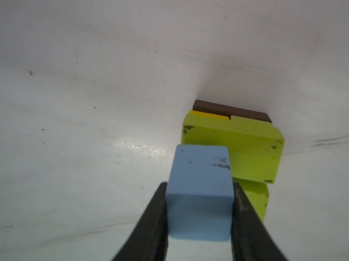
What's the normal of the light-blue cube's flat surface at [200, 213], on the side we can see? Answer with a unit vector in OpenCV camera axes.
[-0.15, 0.43, -0.89]

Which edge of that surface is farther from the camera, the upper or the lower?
lower

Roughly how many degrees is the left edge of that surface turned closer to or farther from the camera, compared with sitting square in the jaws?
farther by 2°

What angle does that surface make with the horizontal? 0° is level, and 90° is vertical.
5°

